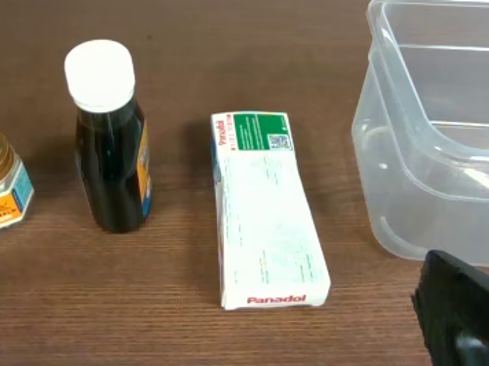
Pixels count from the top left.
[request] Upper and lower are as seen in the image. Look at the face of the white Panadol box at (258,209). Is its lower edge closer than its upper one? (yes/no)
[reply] Yes.
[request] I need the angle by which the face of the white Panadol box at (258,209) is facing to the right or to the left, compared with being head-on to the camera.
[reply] Right by 6°.
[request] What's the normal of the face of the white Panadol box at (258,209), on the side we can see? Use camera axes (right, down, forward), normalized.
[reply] [0.07, -0.58, -0.81]
